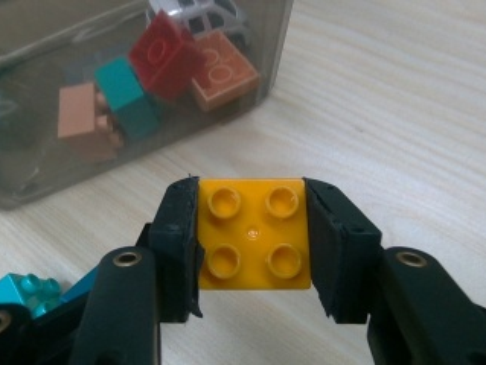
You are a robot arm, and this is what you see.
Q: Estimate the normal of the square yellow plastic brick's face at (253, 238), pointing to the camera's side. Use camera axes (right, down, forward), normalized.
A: x=0.04, y=-0.25, z=-0.97
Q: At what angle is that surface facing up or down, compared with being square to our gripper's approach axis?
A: Up by 32°
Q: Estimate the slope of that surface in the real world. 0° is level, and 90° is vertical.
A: 10°
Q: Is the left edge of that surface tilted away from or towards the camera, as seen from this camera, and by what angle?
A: Towards the camera by 4°
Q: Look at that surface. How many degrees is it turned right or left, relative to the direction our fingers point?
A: Left by 2°
